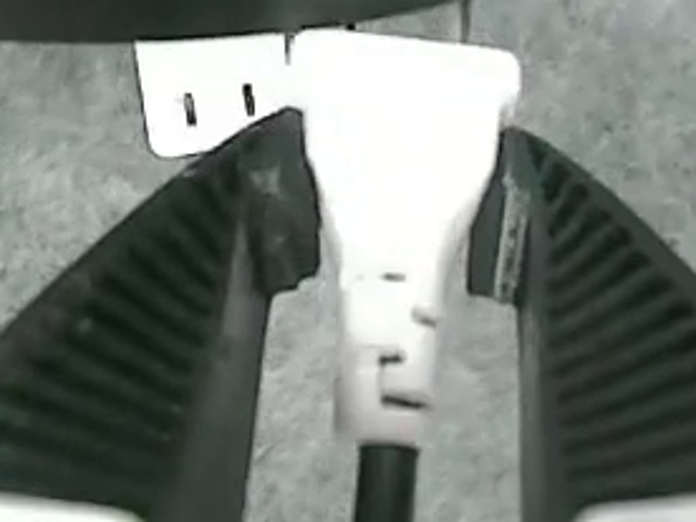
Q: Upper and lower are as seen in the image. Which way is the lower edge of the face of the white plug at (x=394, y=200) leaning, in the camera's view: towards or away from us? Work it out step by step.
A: Normal (right, down, forward): [-0.05, -0.12, -0.99]
Result: Towards.
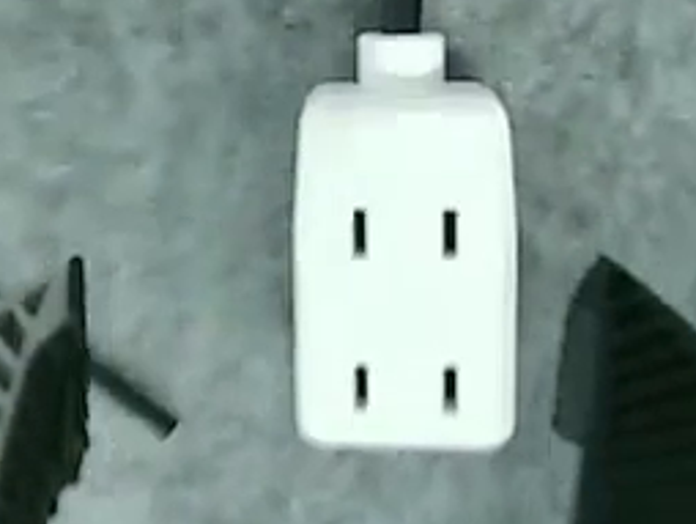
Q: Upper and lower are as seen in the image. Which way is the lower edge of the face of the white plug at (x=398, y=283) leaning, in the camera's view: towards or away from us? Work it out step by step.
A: Normal (right, down, forward): [-0.07, 0.30, -0.95]
Result: Away.
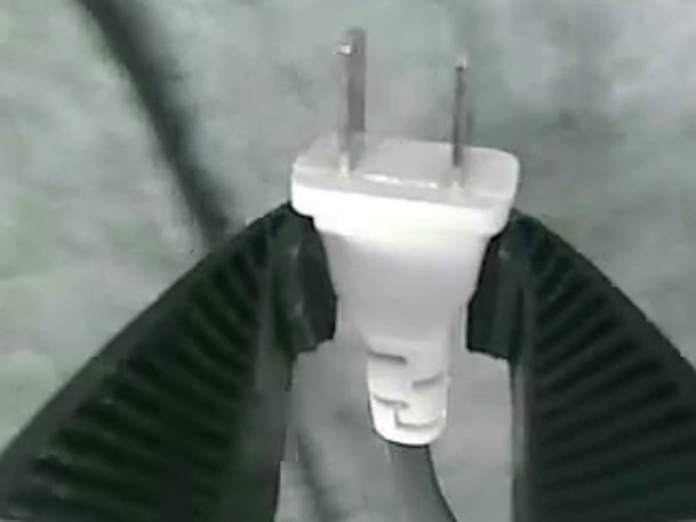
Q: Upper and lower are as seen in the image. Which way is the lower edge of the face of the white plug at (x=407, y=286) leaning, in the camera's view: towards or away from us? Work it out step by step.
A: Normal (right, down, forward): [-0.21, 0.67, -0.71]
Result: Away.
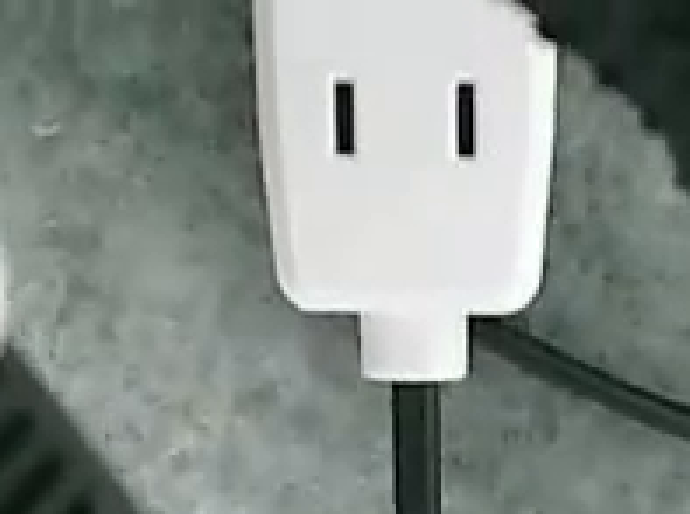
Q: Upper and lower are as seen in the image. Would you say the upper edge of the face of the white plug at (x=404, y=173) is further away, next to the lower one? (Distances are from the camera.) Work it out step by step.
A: Normal (right, down, forward): [-0.09, 0.23, -0.97]
Result: No.
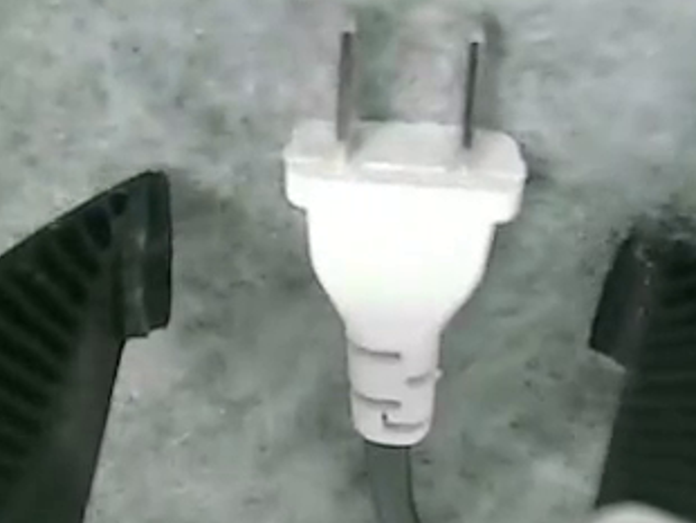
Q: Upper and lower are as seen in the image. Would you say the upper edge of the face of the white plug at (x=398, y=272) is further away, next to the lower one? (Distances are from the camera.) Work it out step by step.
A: Normal (right, down, forward): [-0.06, 0.61, -0.79]
Result: No.
